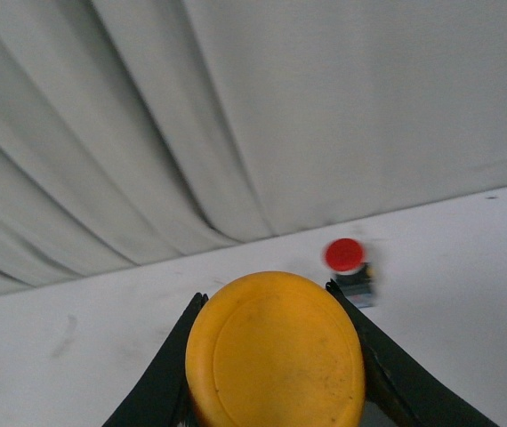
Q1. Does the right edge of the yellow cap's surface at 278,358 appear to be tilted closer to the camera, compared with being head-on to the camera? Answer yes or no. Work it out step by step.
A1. Normal (right, down, forward): (0.11, -0.49, -0.86)
Result: no

